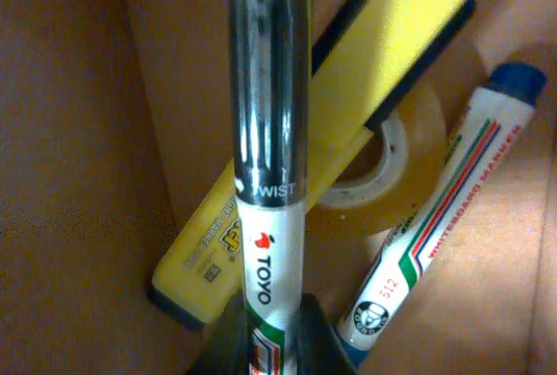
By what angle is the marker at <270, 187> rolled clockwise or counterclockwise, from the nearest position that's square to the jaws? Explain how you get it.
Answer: Ends: upper <268, 0>; lower <272, 374>
Axis, lower to upper (right, down, forward): [0.00, -0.93, -0.36]
Fingers: [0.00, -0.42, 0.91]
Result: 0 degrees.
